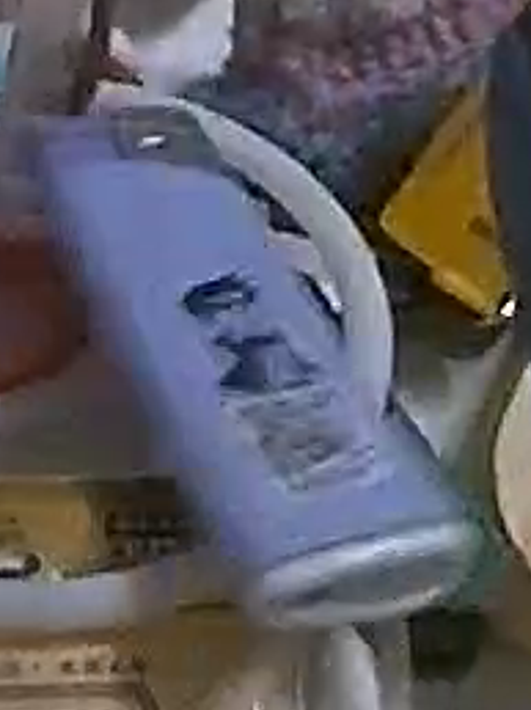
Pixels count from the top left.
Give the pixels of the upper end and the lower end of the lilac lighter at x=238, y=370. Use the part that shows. x=89, y=102 and x=393, y=632
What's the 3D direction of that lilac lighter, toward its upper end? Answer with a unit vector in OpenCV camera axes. x=-0.39, y=-0.68, z=0.62
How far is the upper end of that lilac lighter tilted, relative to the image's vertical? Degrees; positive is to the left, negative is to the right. 30
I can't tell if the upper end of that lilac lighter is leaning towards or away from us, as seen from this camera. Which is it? Away from us
